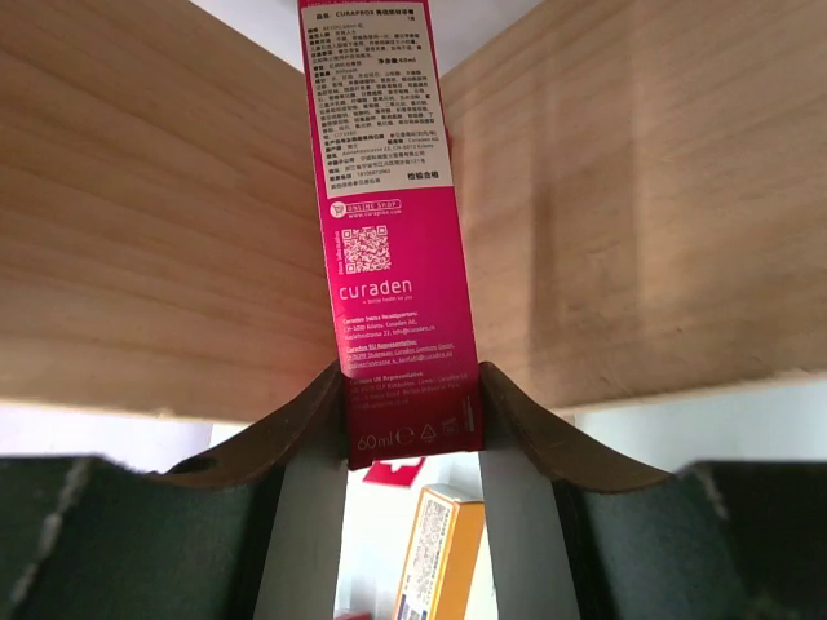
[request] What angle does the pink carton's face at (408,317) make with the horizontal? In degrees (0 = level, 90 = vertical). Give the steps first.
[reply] Normal (right, down, forward): (0.11, -0.06, -0.99)
Up: (-0.72, -0.21, -0.66)
Result: 54°
